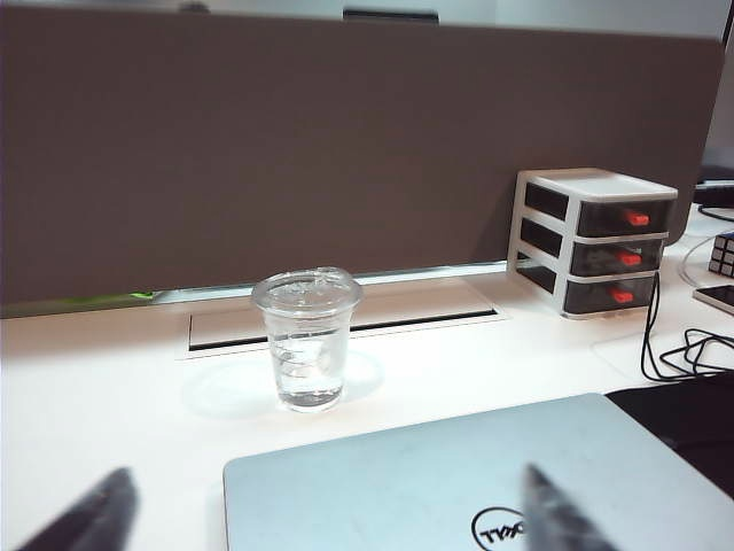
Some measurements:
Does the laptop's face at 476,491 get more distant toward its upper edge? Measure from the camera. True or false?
True.
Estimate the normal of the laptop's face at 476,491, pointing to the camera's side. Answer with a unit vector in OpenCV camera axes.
(0.02, -0.93, -0.35)
